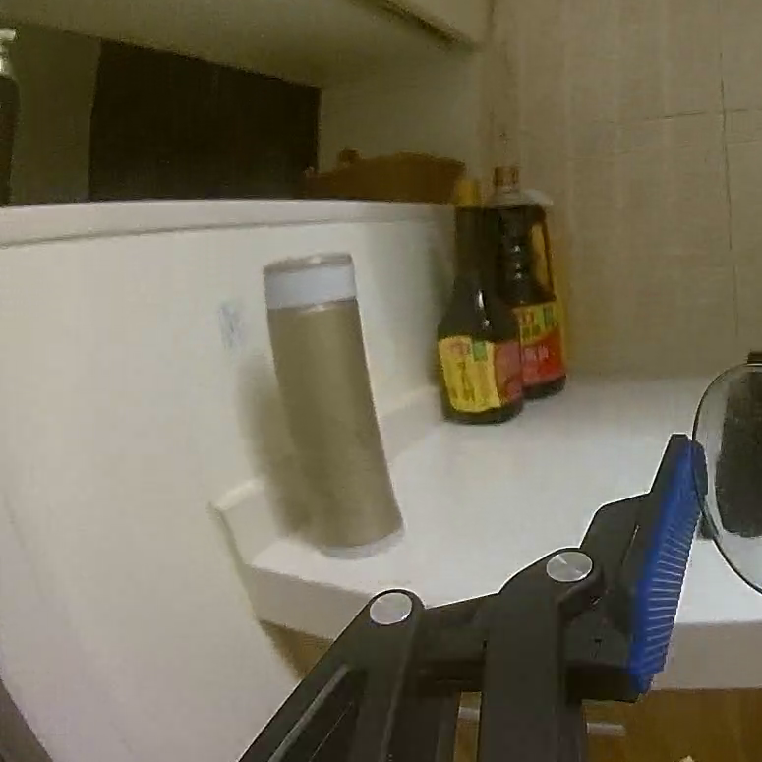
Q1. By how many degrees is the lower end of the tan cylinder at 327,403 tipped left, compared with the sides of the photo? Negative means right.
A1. -11

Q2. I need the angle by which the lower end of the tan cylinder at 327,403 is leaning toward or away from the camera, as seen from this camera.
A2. 12 degrees away

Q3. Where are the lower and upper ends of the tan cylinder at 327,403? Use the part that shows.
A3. 365,547 and 306,256

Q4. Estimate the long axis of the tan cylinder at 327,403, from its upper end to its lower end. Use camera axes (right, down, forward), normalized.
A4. (0.17, 0.97, 0.19)

